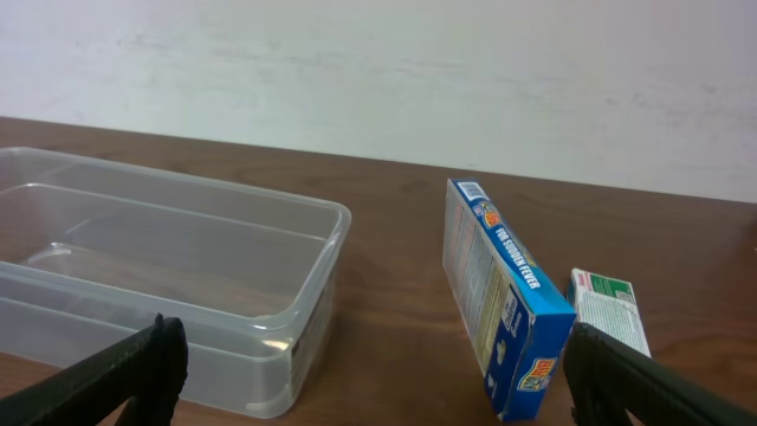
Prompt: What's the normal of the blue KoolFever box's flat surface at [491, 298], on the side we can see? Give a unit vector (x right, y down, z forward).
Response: [-0.99, 0.03, -0.10]

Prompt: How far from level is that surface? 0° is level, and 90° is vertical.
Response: 86 deg.

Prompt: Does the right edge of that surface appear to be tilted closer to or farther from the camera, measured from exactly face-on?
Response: Closer to the camera.

